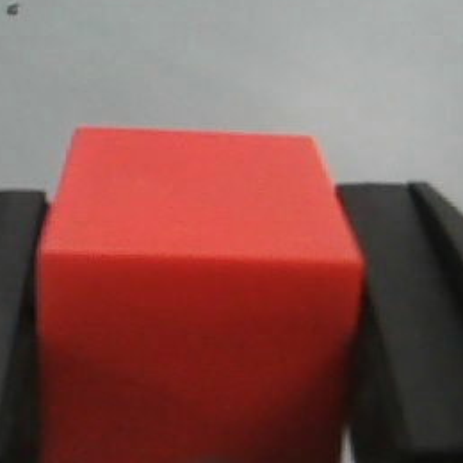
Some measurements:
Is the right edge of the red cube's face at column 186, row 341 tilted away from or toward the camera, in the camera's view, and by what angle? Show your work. Normal (right, down, forward): x=0.07, y=0.57, z=-0.82
Result: Away by 2 deg
